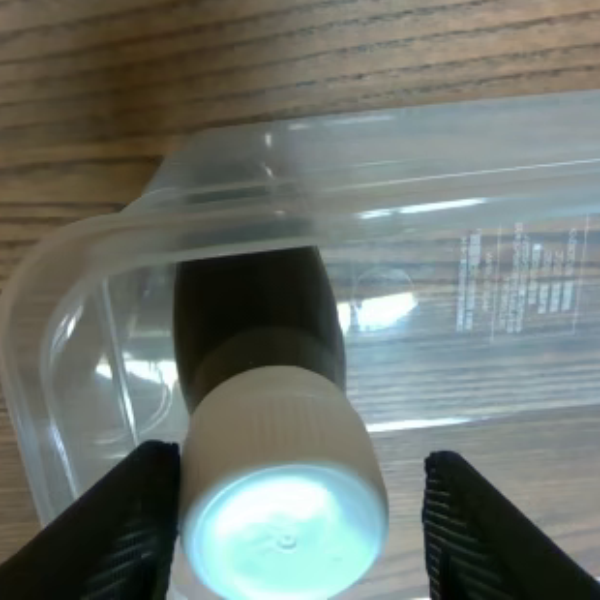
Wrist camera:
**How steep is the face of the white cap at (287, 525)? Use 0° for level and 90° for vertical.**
4°

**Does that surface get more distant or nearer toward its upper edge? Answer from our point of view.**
nearer

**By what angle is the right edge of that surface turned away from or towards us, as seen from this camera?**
5° away

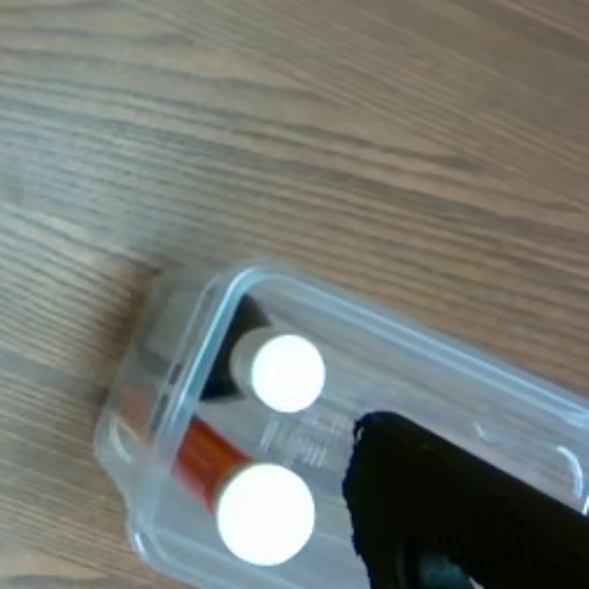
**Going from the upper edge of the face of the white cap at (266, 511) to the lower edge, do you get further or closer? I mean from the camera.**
further

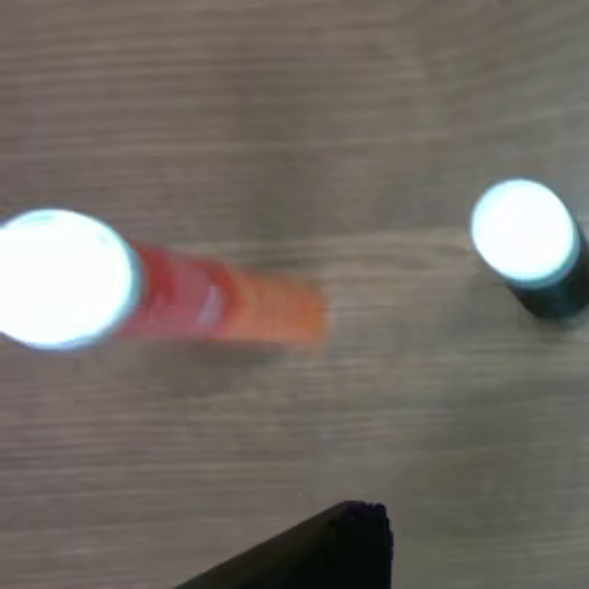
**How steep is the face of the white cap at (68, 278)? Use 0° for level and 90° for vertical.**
7°

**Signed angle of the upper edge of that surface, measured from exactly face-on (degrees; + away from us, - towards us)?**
5

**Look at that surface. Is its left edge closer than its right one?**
no

